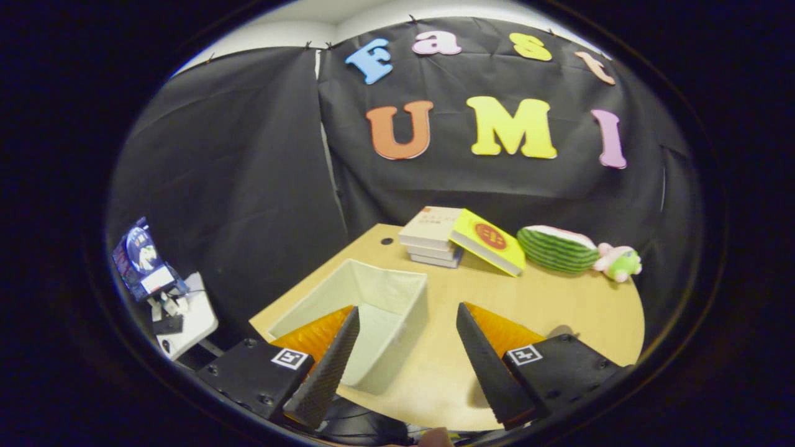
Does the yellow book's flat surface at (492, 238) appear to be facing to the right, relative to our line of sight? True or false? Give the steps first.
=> Normal (right, down, forward): [0.32, -0.74, -0.59]
Result: true
